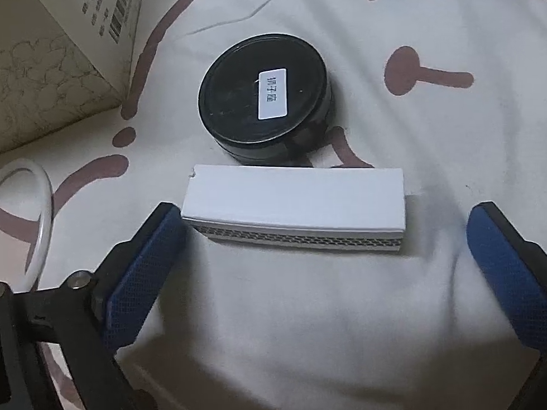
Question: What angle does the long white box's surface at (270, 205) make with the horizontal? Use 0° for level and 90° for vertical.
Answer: 3 degrees

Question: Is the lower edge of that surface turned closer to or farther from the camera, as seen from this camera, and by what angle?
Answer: 19 degrees closer

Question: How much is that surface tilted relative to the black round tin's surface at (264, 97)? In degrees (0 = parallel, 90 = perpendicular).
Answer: 4 degrees

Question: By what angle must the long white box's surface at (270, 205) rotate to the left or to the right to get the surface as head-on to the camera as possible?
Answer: turn it 18 degrees right

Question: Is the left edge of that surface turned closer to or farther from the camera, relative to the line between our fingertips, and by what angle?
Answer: 9 degrees farther

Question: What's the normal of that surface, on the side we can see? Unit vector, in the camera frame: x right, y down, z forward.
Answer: (-0.29, -0.32, -0.90)

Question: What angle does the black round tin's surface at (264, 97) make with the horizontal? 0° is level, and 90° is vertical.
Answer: 3 degrees

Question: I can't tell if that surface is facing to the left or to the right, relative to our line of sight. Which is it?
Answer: left

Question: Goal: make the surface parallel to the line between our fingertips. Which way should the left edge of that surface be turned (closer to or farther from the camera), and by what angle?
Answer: turn it 9 degrees closer to the camera

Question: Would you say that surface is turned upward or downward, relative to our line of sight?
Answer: up

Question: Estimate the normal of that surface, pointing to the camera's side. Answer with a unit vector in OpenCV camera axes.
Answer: (-0.30, -0.25, -0.92)

